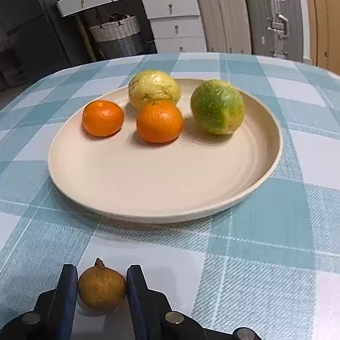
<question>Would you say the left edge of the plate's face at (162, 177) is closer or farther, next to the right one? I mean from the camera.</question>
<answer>farther</answer>
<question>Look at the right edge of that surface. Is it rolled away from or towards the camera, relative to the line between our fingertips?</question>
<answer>towards the camera</answer>
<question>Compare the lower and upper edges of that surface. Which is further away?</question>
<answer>the upper edge</answer>
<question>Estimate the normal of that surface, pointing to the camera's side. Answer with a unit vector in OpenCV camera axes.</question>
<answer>(-0.10, -0.73, -0.67)</answer>
